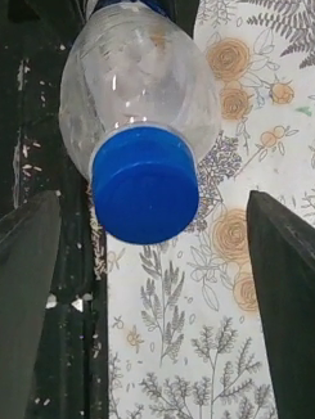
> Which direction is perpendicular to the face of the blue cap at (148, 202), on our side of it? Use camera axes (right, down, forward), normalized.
(0.09, 0.52, -0.85)
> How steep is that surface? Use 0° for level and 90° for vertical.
49 degrees
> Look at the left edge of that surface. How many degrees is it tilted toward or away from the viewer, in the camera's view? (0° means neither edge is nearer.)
5 degrees toward
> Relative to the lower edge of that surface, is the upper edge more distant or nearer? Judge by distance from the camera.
nearer
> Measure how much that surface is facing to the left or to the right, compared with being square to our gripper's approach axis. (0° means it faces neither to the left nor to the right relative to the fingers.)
6 degrees right
